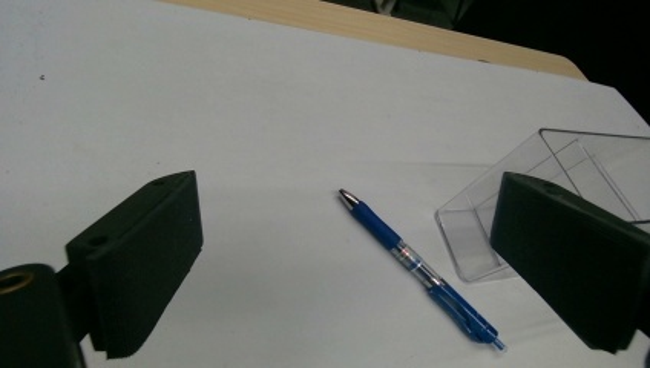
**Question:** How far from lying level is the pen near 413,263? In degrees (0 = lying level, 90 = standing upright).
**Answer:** 0°.

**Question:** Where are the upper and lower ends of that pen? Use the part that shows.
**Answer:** 340,190 and 502,352

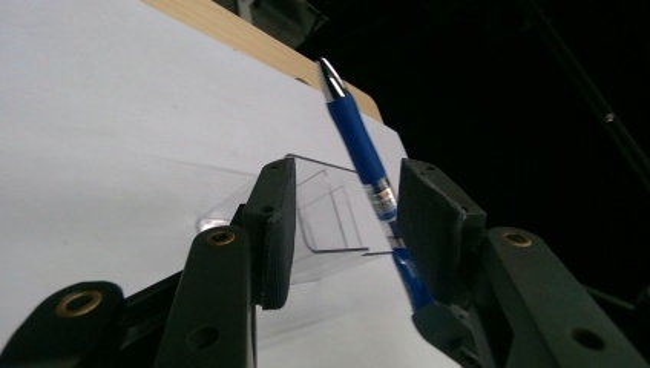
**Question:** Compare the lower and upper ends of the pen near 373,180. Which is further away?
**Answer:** The lower end.

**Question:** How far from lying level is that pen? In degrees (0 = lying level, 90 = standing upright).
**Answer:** 13°.

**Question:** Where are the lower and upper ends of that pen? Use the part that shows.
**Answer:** 424,307 and 323,57

